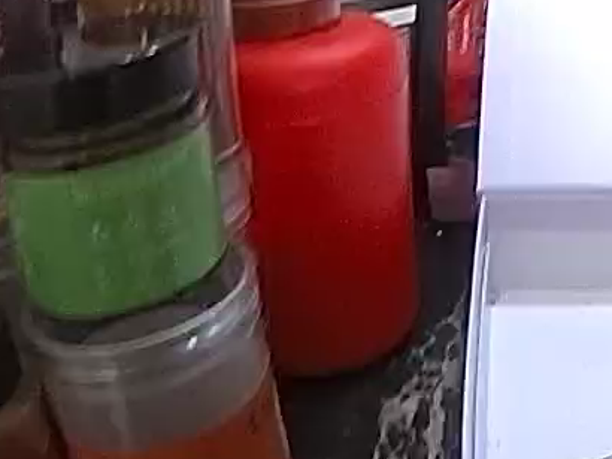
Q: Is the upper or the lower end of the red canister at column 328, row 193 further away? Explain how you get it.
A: Ends: upper column 319, row 16; lower column 348, row 370
Axis, lower to upper (right, down, forward): [-0.11, -0.92, -0.38]
Result: lower
